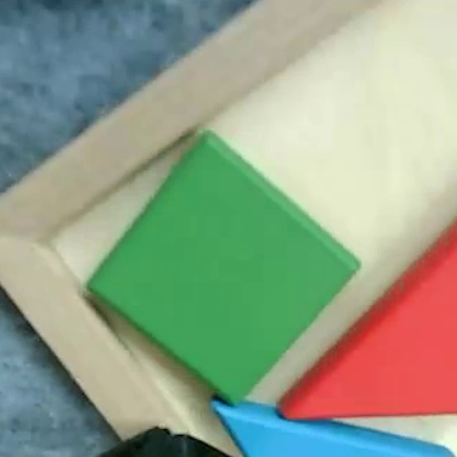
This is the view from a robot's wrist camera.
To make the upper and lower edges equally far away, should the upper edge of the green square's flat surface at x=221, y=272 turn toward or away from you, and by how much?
turn it 9 deg away from me
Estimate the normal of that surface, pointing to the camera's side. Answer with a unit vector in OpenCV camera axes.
(0.01, 0.09, -1.00)
